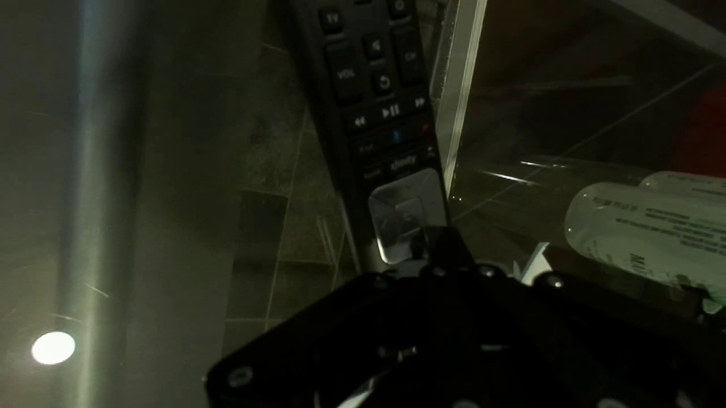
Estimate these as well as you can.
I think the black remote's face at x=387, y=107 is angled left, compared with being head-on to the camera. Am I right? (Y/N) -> N
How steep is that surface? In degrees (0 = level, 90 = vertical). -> 3 deg.
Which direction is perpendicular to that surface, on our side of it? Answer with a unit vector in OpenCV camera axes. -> x=0.40, y=0.20, z=-0.90
